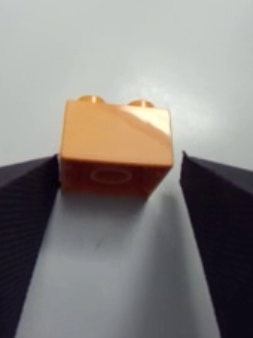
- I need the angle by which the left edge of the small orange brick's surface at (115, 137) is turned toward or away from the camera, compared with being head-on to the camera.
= 7° toward the camera
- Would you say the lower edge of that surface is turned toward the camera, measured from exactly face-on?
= yes
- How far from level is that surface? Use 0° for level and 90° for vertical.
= 5°
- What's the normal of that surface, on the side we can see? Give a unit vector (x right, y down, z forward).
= [0.15, -0.29, -0.95]
